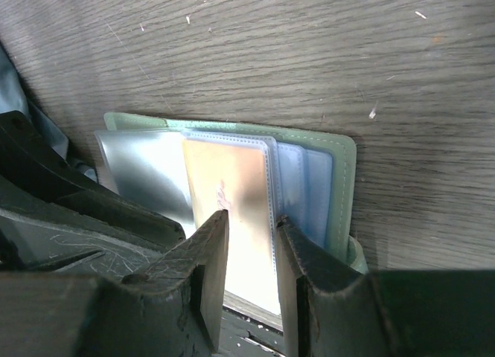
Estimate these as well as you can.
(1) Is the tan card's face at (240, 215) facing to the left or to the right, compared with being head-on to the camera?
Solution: left
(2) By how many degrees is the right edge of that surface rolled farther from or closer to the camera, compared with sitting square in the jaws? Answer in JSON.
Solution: {"direction": "closer", "degrees": 35}
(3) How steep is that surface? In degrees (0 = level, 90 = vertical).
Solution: 2°
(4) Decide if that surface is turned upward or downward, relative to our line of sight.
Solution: down
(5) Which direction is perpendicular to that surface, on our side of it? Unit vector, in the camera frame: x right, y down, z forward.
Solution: [-0.60, 0.37, -0.71]
